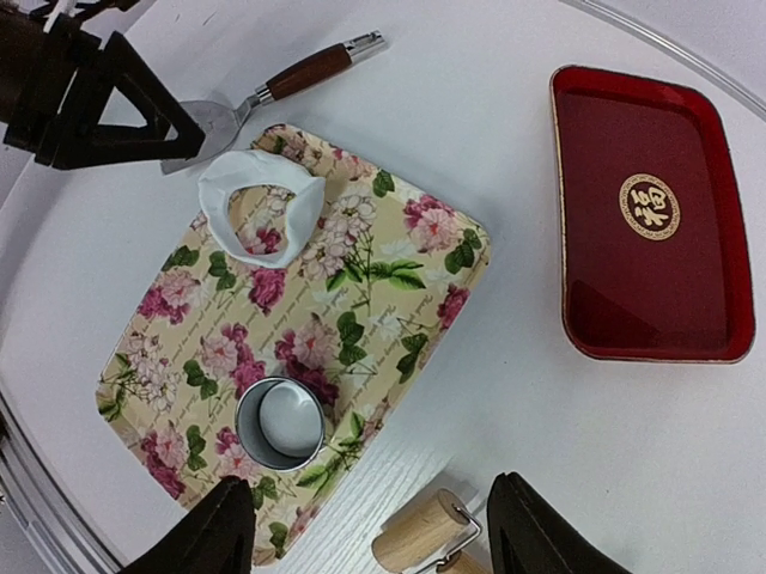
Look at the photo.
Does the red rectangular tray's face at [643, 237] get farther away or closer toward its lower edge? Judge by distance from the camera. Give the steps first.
Normal (right, down, forward): [-0.15, -0.23, -0.96]
Result: Closer
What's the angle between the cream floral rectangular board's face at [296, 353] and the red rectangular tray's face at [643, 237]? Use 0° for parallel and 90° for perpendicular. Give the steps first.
Normal (right, down, forward): [-0.14, -0.22, -0.96]
Other normal: [-0.15, -0.23, -0.96]
Result: 0°
